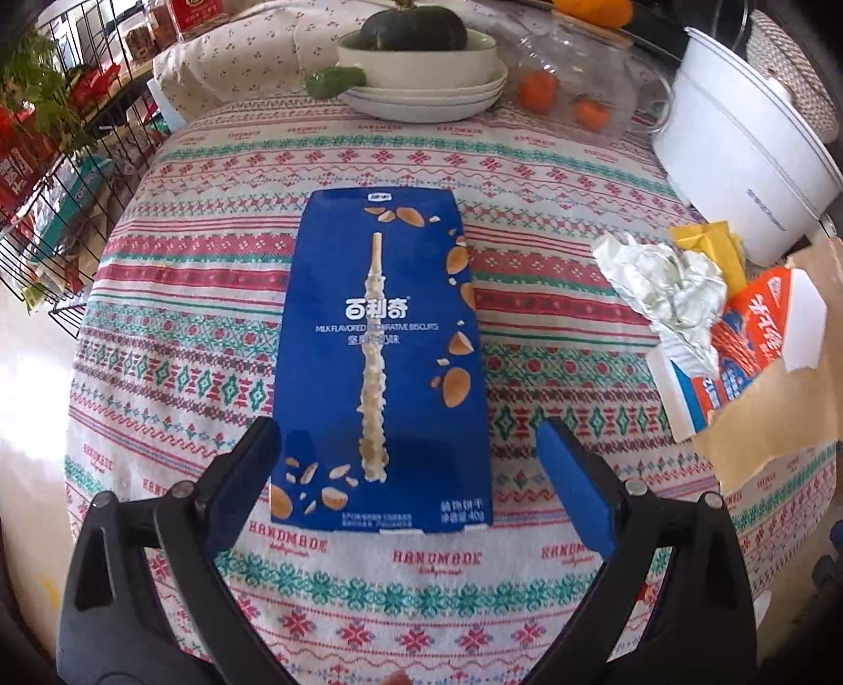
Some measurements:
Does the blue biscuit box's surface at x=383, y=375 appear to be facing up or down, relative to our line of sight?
Up.
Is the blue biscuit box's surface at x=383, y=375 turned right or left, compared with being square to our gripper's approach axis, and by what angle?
0°.
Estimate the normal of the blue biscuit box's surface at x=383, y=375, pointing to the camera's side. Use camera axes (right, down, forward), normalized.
(0.05, -0.37, -0.93)
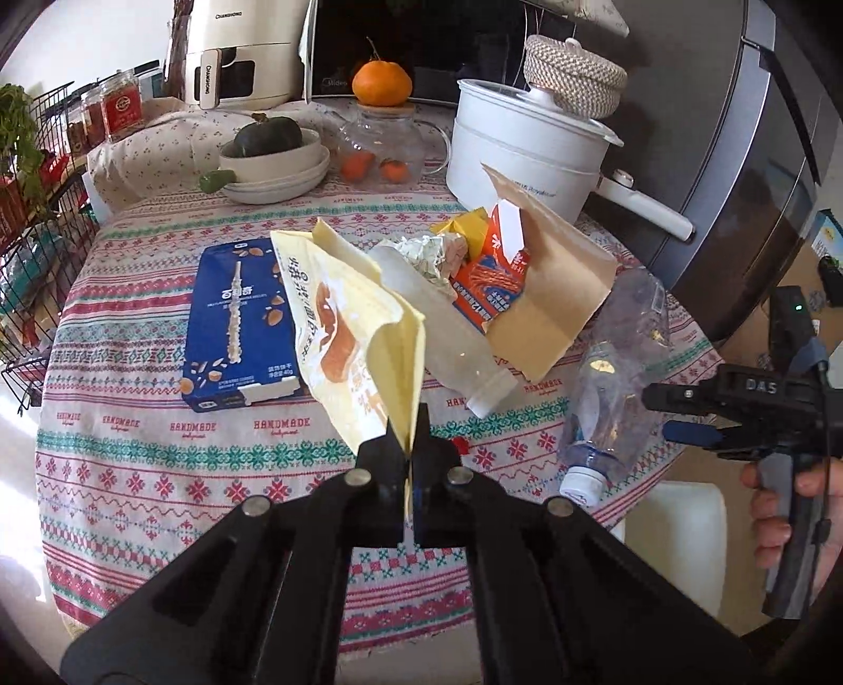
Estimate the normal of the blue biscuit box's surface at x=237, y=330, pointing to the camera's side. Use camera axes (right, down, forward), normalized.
(0.17, -0.61, -0.77)
